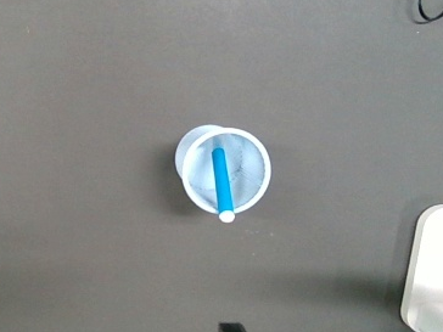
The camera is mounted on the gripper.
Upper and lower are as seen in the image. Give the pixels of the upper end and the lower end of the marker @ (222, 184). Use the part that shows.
(217, 147) and (228, 222)

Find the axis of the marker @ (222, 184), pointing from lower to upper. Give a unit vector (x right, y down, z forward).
x=-0.10, y=-0.68, z=0.73

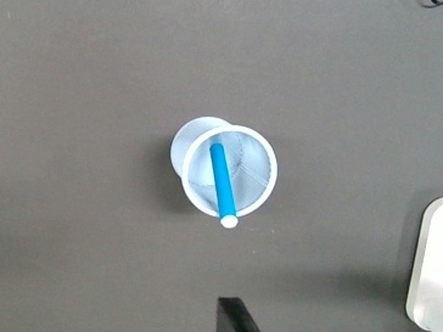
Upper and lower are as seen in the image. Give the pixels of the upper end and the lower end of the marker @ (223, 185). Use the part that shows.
(216, 142) and (230, 228)

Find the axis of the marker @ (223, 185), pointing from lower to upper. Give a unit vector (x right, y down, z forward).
x=-0.13, y=-0.78, z=0.61

